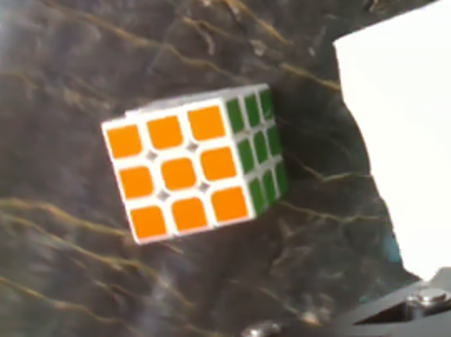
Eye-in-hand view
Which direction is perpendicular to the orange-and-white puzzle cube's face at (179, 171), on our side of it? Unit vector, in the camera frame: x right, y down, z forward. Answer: (-0.34, 0.23, -0.91)
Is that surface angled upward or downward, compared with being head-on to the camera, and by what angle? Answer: 15 degrees down.
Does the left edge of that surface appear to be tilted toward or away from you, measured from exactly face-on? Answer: Away.
